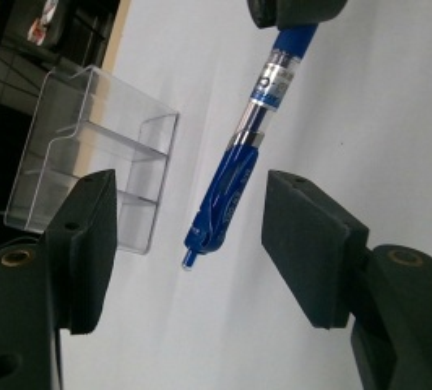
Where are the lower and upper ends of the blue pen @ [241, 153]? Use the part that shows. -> [189, 270] and [301, 19]
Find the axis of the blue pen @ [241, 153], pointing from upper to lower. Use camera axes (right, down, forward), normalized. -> (-0.39, 0.90, 0.21)
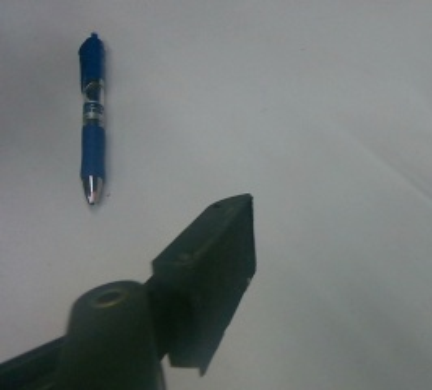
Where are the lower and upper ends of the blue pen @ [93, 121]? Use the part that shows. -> [93, 203] and [92, 32]
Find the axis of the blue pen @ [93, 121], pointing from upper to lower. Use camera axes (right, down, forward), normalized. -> (0.15, 0.83, -0.53)
